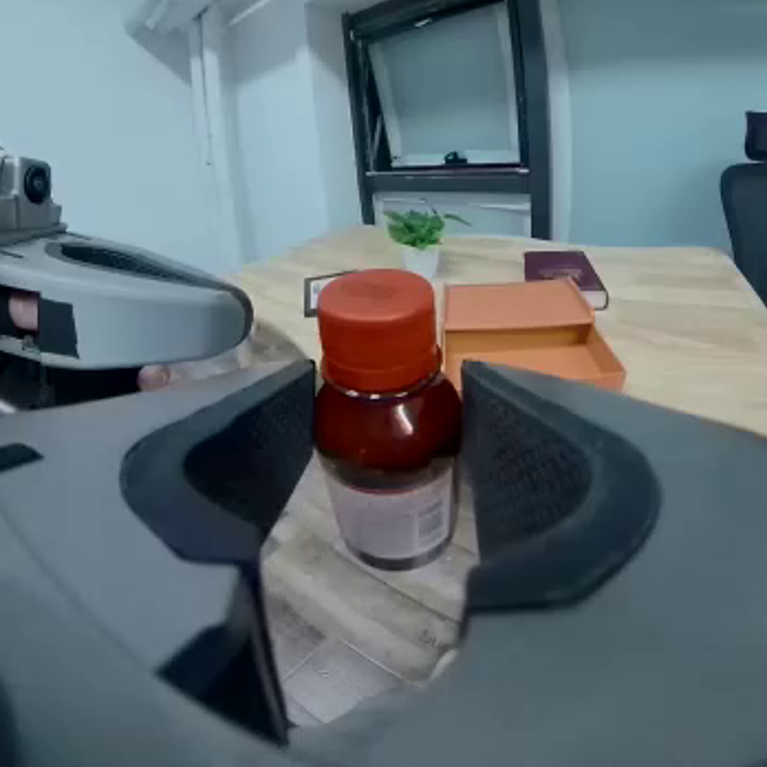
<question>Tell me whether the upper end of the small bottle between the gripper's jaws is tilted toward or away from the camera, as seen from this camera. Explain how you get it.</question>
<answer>Ends: upper (367, 271); lower (409, 568)
Axis, lower to upper (right, down, forward): [-0.12, -0.85, -0.51]
Result: Toward.</answer>
